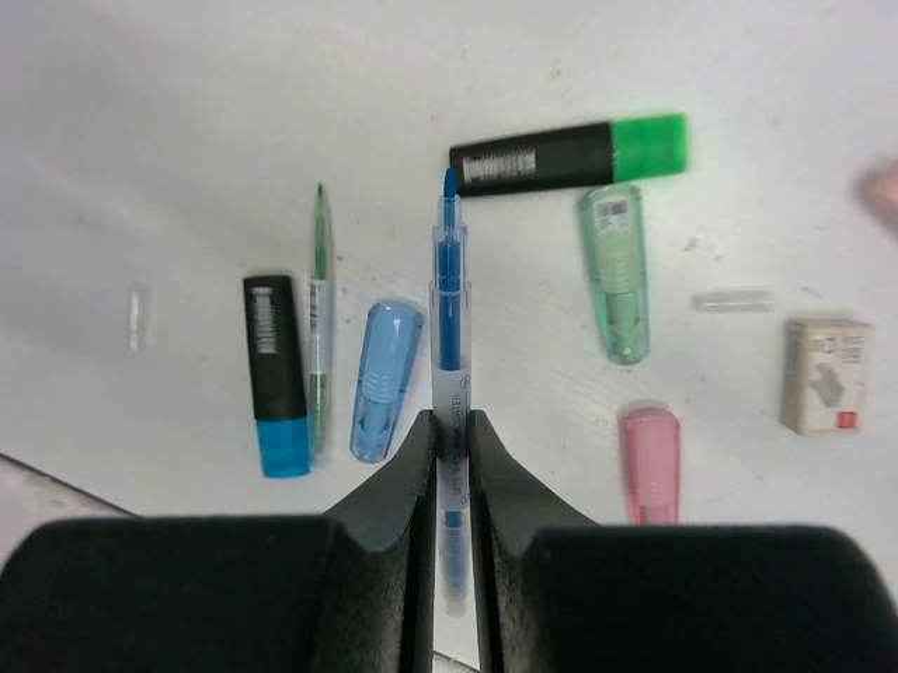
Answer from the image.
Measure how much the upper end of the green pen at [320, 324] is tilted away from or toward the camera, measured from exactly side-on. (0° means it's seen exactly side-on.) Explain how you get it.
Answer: Ends: upper [321, 184]; lower [320, 461]
Axis, lower to upper (right, down, forward): x=0.06, y=-0.98, z=-0.21
Result: 12° toward the camera
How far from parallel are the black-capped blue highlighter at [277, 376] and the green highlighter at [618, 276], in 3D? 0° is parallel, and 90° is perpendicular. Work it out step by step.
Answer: Ends: upper [267, 275]; lower [287, 478]
Axis, lower to upper (right, down, forward): x=-0.04, y=-0.99, z=-0.16
Other ends: upper [608, 186]; lower [628, 364]
Other axis, lower to upper: x=-0.19, y=-0.95, z=-0.24
Result: 10°
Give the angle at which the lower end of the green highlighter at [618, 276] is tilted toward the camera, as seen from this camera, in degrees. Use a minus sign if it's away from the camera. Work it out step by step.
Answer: Ends: lower [628, 364]; upper [608, 186]
Axis, upper to lower (right, down, forward): x=0.19, y=0.95, z=0.24
Result: -11
